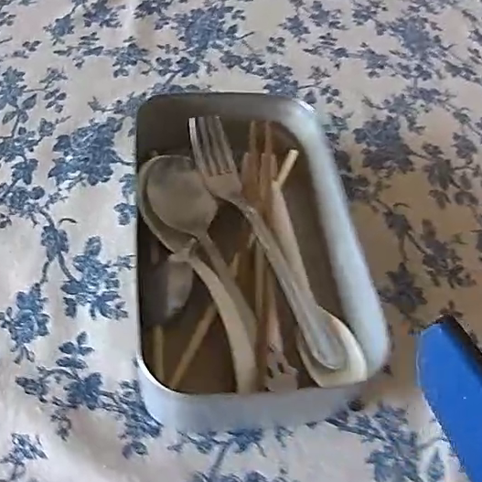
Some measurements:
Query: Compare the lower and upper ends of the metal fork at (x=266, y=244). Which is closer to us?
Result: Lower
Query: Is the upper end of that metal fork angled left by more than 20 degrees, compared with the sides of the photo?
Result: Yes
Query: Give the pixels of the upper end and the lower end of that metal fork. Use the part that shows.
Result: (x=190, y=119) and (x=340, y=369)
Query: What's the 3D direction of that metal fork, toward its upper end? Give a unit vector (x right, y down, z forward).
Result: x=-0.47, y=-0.81, z=0.36
